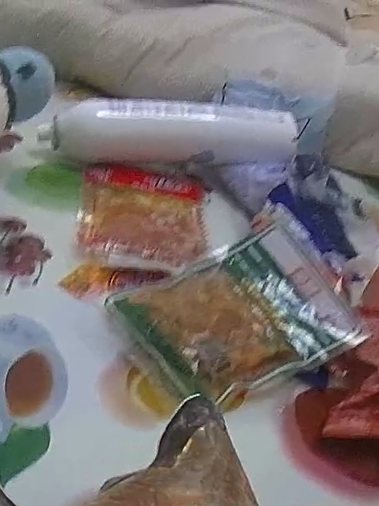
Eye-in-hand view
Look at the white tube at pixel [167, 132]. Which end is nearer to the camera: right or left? the left end
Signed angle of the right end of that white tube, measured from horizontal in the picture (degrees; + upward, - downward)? -2
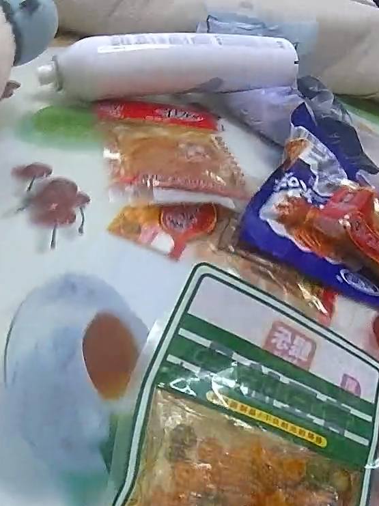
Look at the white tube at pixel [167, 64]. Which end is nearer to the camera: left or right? the left end
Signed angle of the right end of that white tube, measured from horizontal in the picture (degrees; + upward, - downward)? 2
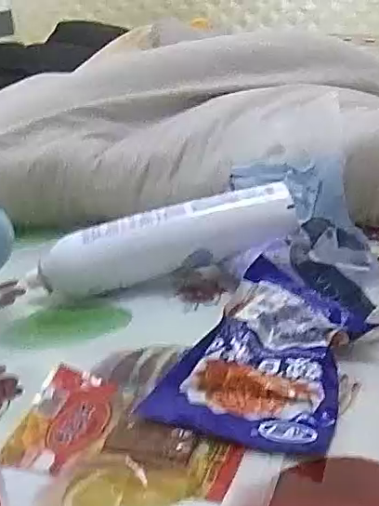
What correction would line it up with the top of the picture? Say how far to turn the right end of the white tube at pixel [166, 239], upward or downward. turn it downward by 16 degrees
